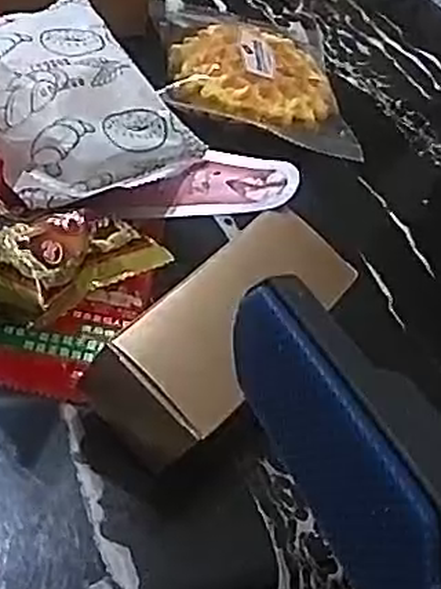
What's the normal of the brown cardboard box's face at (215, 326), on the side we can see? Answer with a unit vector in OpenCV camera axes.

x=0.41, y=-0.51, z=-0.76

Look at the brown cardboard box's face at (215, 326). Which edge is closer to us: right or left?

The left edge.

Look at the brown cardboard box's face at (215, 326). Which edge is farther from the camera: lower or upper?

The upper edge.

